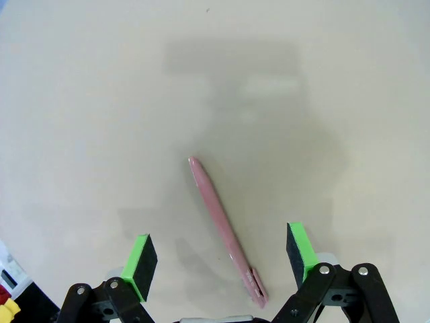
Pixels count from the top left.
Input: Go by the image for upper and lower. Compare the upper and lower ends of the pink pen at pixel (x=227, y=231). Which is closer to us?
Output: upper
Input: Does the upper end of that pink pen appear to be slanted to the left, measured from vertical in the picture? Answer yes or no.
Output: yes
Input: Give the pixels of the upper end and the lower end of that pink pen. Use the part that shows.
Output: (x=191, y=156) and (x=264, y=306)
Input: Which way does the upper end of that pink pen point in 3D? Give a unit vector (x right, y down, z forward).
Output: x=-0.40, y=-0.89, z=-0.21
